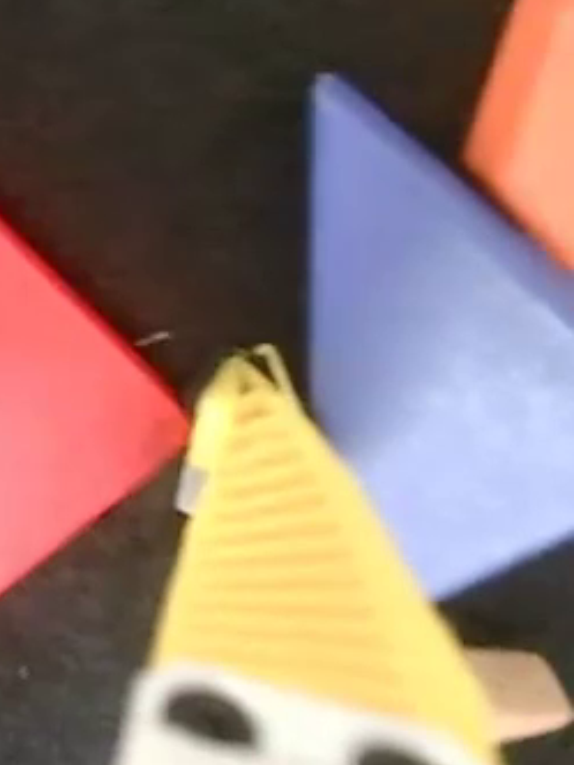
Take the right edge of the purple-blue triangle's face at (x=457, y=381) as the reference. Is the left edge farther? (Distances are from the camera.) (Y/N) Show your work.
Normal (right, down, forward): (-0.34, 0.44, -0.83)
Result: Y
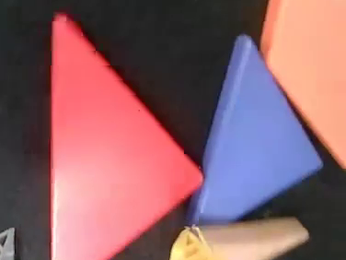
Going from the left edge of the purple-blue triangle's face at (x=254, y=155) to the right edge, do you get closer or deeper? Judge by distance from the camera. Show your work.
Normal (right, down, forward): (0.29, 0.34, -0.89)
Result: Deeper
